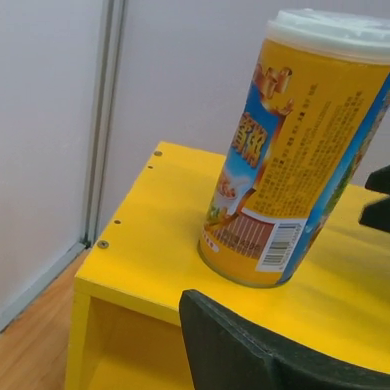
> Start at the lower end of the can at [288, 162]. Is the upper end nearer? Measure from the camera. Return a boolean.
True
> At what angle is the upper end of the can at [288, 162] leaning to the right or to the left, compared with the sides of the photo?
22° to the right
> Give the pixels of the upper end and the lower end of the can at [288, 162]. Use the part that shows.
[349, 12] and [240, 282]
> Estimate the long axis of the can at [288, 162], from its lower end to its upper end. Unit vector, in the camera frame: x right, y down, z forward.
[0.20, -0.85, -0.48]
